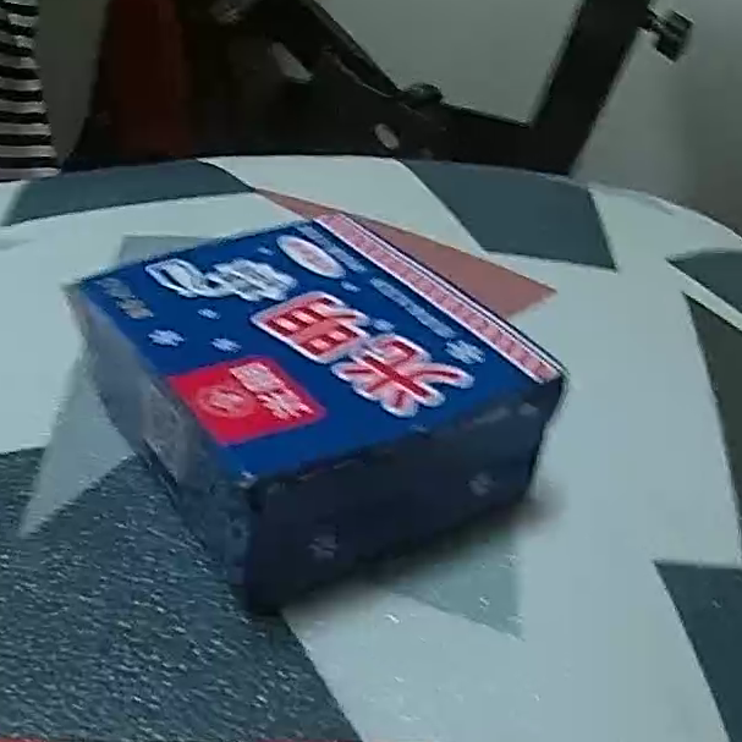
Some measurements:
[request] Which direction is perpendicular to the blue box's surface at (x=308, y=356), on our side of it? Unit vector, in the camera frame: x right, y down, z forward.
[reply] (0.13, -0.80, -0.59)
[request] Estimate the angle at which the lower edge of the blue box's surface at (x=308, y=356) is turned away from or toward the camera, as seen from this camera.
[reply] toward by 54 degrees
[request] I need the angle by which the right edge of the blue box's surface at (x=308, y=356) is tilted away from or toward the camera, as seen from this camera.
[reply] away by 6 degrees
